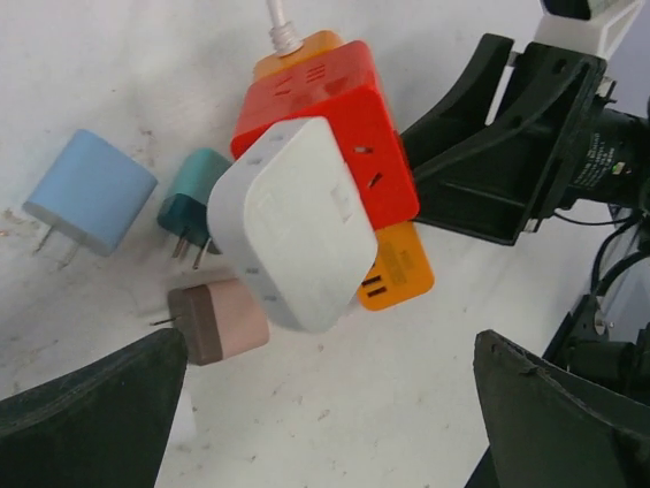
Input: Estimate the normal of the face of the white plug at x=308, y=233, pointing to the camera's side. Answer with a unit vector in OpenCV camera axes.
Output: x=0.76, y=0.03, z=-0.65
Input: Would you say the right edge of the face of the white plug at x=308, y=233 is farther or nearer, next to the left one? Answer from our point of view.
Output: Farther.
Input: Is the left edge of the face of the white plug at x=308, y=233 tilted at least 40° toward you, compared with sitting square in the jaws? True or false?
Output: True.
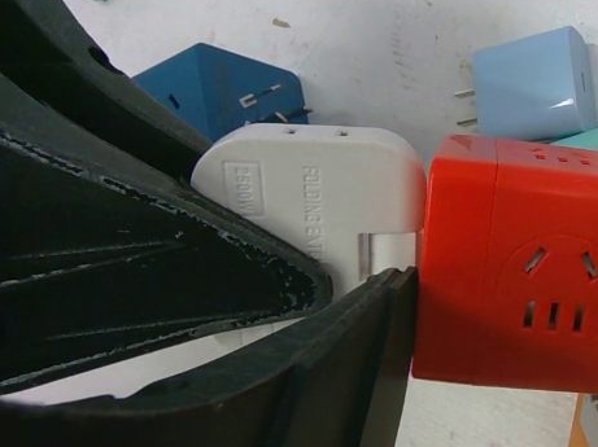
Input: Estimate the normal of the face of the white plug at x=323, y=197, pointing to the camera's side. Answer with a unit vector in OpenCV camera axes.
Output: x=-0.17, y=0.34, z=-0.92
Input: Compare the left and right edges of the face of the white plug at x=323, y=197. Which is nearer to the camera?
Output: The right edge.
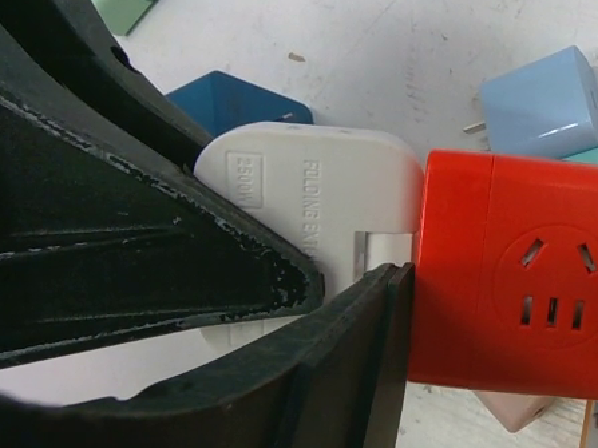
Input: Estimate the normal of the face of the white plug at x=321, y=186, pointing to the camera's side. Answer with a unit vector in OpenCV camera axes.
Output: x=-0.19, y=0.25, z=-0.95
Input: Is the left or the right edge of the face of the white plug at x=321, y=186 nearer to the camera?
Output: The right edge.
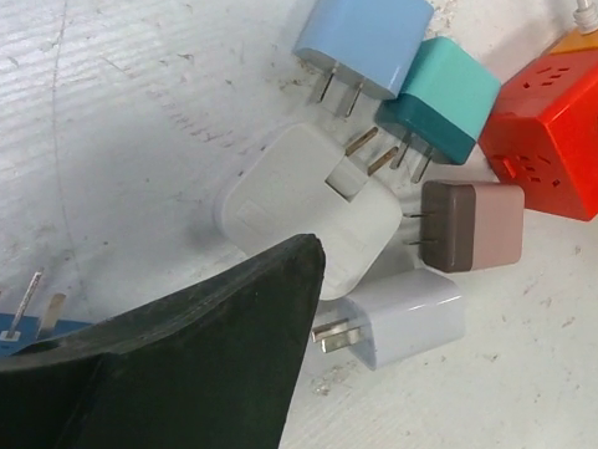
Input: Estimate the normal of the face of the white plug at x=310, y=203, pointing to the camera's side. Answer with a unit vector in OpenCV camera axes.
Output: x=0.29, y=0.13, z=-0.95
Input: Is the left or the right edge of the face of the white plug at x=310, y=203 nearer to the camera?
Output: The left edge.
